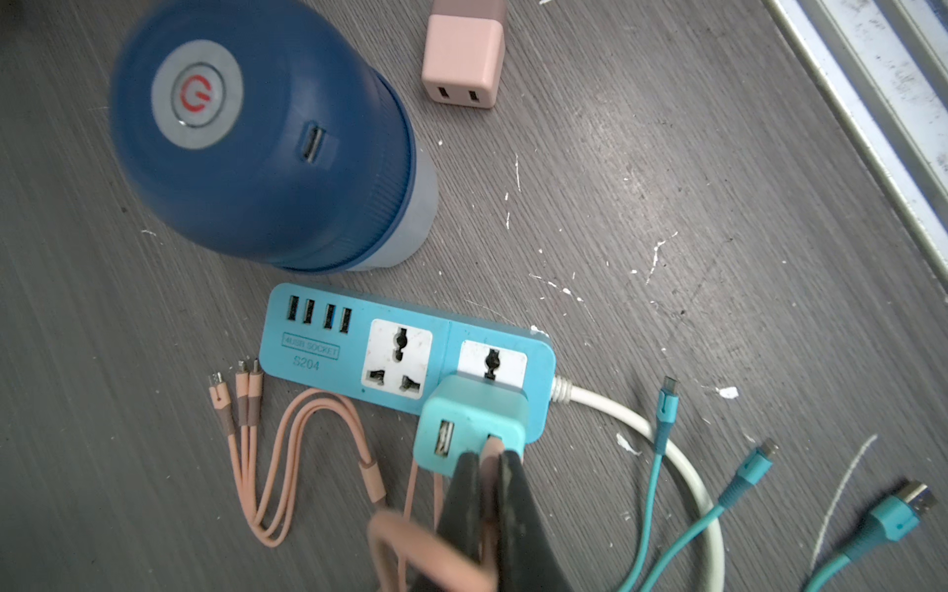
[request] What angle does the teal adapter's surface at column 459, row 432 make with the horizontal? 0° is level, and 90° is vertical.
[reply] 12°
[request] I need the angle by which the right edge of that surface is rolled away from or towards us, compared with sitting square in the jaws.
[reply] 8° towards
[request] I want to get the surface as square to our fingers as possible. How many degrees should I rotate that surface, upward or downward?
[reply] turn it 41° down
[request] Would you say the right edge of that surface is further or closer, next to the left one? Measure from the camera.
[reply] closer
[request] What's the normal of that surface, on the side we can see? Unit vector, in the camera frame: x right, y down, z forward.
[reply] x=-0.17, y=-0.21, z=-0.96
